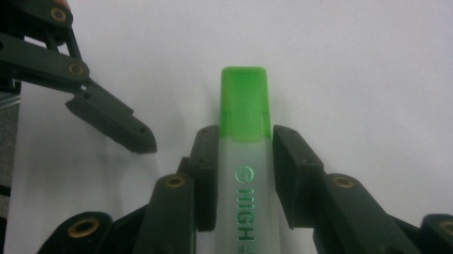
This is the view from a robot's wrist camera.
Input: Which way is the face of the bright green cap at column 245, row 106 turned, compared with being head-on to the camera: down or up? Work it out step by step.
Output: Normal (right, down, forward): [-0.07, -0.41, -0.91]
Result: Up.
